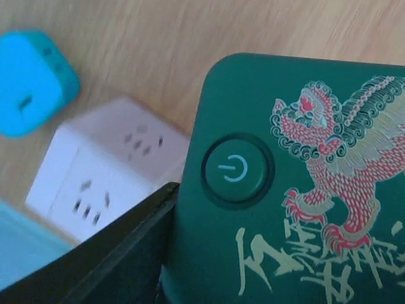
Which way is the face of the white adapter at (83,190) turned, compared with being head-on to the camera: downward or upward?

Downward

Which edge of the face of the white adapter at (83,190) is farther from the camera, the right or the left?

The left edge

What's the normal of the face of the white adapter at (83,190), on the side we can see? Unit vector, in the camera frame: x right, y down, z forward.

x=-0.40, y=0.38, z=-0.83

